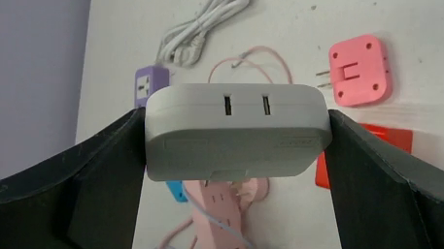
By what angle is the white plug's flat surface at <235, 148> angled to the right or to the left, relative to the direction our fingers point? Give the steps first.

Normal (right, down, forward): (0.08, 0.89, -0.45)
Fingers: (0.03, -0.85, 0.53)
Result: 6° right

